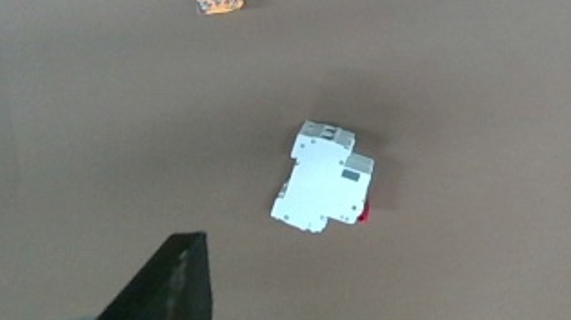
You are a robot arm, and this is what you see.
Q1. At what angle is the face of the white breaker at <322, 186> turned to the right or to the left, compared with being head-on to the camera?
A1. 9 degrees left

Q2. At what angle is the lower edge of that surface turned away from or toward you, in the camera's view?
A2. 22 degrees away

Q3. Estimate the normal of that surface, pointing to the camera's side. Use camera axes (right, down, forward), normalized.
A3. x=-0.20, y=0.34, z=-0.92

